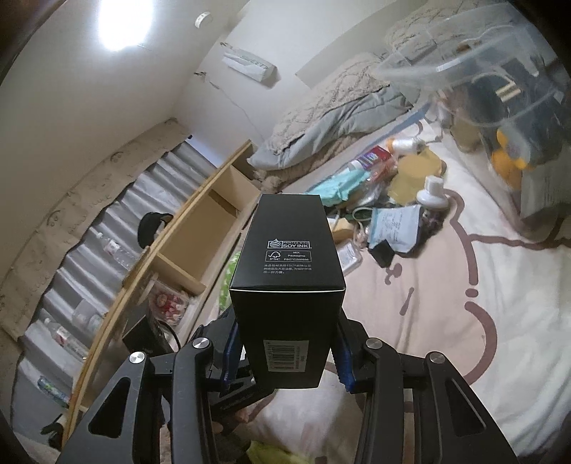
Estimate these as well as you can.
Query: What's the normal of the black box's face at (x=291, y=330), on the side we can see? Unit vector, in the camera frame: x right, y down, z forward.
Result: (-0.02, 0.47, -0.88)
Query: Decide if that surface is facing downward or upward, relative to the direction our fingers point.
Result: Down
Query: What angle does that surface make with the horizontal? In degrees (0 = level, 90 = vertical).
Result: 89°
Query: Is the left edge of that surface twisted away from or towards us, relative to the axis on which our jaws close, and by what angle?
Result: 0°
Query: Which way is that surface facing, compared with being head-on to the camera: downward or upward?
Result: Down
